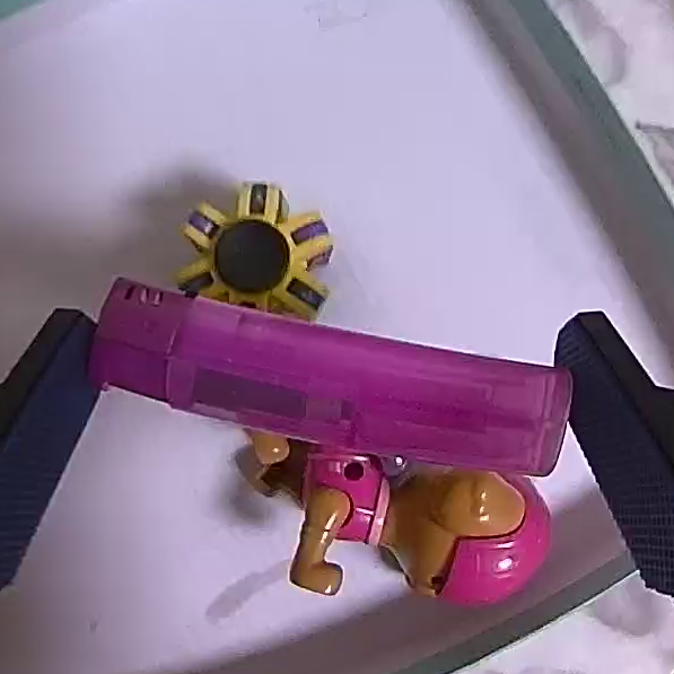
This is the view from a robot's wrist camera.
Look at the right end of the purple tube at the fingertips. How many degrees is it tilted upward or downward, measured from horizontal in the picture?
12 degrees downward
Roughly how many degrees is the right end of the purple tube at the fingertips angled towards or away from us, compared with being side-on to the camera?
2 degrees towards us
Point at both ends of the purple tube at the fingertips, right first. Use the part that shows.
(565,428) and (95,328)
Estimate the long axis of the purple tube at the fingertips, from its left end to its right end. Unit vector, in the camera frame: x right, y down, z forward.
x=0.98, y=0.21, z=-0.04
